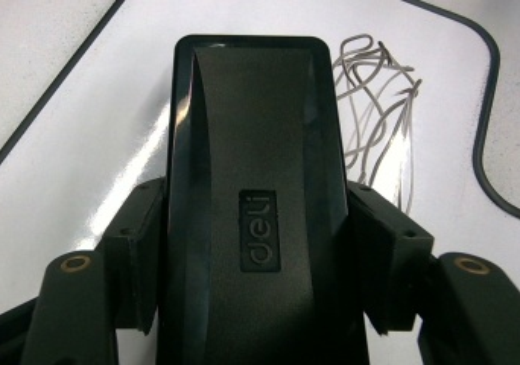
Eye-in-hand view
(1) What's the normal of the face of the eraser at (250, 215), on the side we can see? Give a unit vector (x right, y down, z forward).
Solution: [0.15, -0.29, -0.94]
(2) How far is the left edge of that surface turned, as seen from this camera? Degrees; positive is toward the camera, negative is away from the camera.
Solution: 7
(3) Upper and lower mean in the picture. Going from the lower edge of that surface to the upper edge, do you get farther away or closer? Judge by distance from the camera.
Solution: farther away
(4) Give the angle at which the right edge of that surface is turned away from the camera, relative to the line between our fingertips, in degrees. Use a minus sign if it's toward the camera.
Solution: 2
